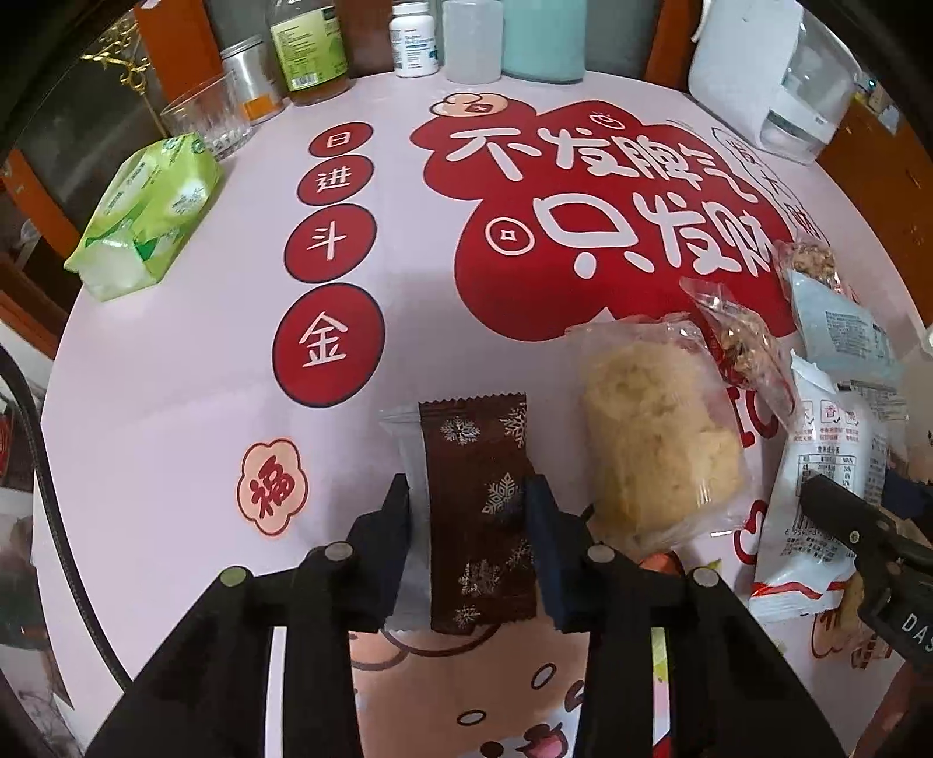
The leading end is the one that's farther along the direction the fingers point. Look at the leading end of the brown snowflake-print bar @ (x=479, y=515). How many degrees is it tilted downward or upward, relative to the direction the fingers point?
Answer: 65 deg upward
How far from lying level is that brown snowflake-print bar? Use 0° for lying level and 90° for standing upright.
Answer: 12 deg
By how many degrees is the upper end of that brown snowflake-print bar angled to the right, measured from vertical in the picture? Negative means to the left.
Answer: -3
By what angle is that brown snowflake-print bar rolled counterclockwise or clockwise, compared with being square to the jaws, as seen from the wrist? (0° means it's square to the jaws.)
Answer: 4 deg counterclockwise
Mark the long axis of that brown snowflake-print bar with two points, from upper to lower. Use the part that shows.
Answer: (x=472, y=395) and (x=485, y=633)
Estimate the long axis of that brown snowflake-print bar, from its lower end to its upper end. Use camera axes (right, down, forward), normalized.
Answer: x=-0.06, y=-0.98, z=0.21
